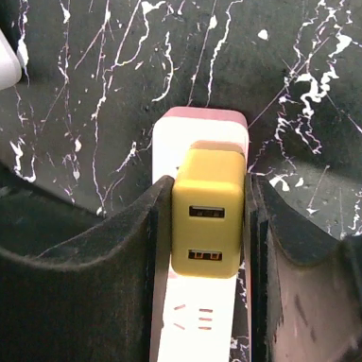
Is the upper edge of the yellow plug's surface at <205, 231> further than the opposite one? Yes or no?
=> No
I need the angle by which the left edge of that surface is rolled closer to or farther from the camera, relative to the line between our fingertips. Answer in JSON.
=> {"direction": "farther", "degrees": 6}
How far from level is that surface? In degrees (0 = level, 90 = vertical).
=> 19°
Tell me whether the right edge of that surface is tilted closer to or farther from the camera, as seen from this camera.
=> Closer
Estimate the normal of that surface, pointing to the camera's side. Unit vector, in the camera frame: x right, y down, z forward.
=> x=-0.20, y=0.39, z=-0.90
